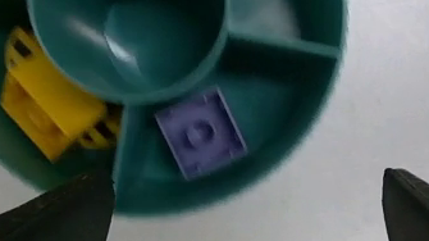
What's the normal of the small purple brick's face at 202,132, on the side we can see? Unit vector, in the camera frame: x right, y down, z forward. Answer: [0.00, 0.05, -1.00]
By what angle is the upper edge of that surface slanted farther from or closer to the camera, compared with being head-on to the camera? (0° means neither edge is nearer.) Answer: Closer to the camera by 4 degrees
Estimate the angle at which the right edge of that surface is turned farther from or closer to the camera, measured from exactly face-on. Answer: Closer to the camera by 2 degrees
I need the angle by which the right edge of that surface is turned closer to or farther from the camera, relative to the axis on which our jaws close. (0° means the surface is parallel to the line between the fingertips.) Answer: Farther from the camera by 5 degrees
